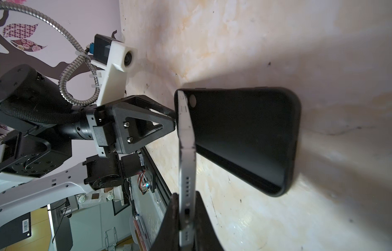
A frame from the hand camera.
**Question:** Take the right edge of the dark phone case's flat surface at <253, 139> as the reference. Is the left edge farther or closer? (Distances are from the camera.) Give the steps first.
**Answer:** Normal (right, down, forward): x=-0.79, y=0.19, z=-0.58
Result: Farther.

